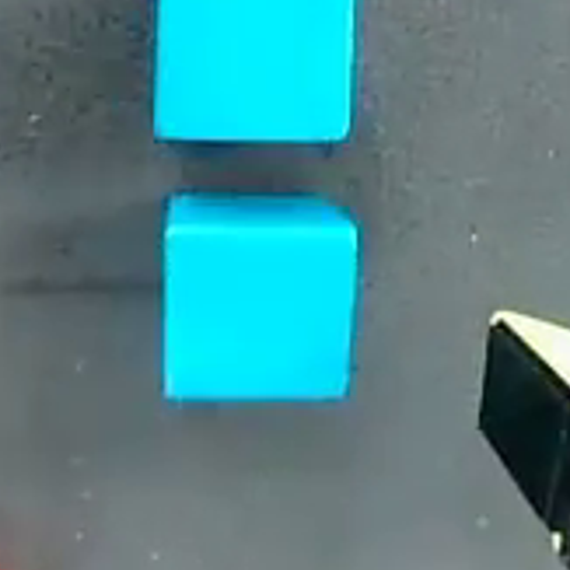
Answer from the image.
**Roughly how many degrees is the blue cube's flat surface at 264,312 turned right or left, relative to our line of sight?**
Right by 6°

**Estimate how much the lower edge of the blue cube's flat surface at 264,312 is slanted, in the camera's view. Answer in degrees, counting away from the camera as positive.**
18

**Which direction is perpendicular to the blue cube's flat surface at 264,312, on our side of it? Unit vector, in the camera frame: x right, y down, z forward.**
x=0.12, y=0.27, z=-0.96

